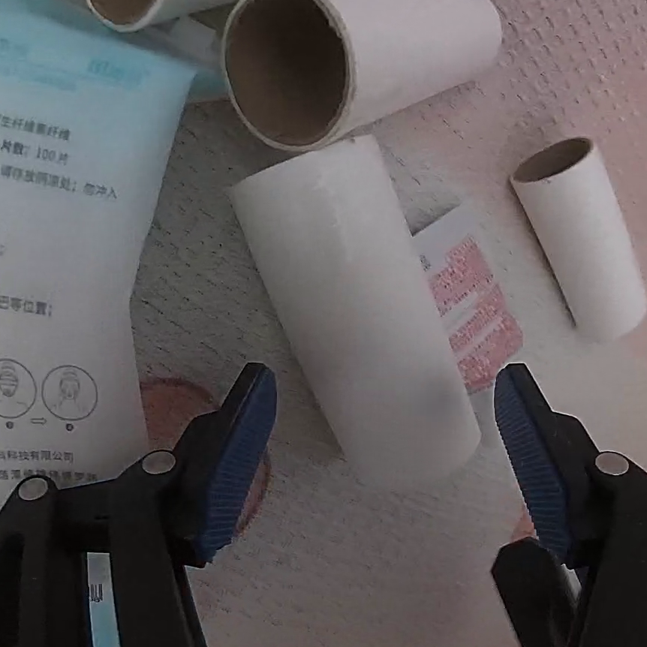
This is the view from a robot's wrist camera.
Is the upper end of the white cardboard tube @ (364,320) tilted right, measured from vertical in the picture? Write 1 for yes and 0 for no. 0
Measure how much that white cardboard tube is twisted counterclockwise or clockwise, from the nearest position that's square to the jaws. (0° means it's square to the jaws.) 21° counterclockwise
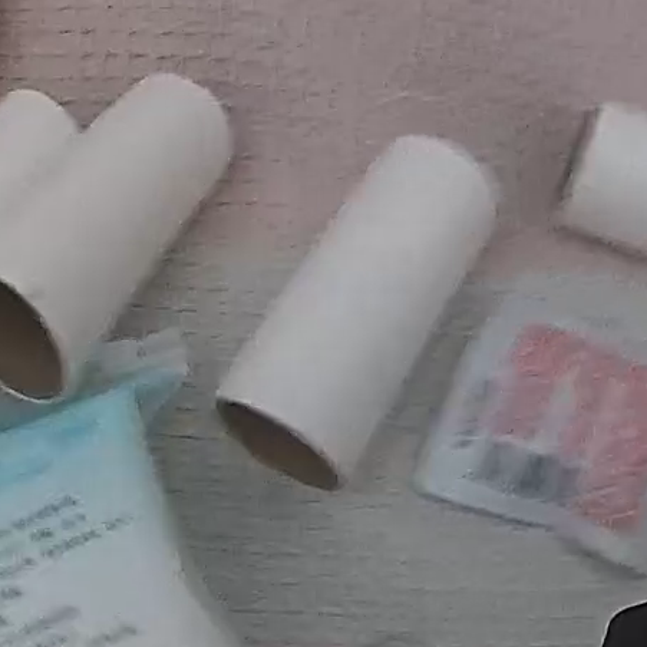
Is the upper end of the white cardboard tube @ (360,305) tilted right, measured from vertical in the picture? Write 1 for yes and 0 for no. 1
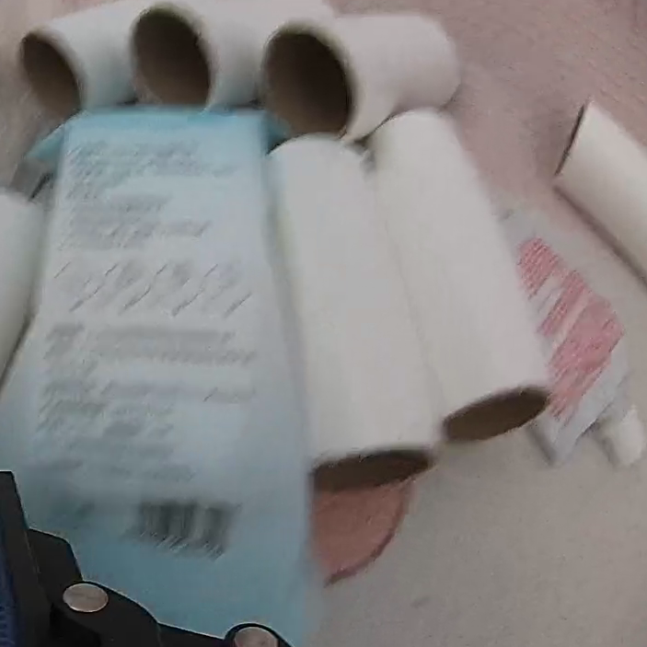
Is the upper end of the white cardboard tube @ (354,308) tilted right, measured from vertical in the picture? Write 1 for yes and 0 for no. 0
